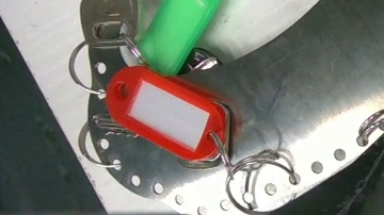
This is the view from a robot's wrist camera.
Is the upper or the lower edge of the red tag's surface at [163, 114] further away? lower
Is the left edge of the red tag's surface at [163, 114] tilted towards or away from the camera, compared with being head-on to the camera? away
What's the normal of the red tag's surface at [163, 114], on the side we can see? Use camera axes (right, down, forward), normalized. (-0.59, 0.13, -0.80)
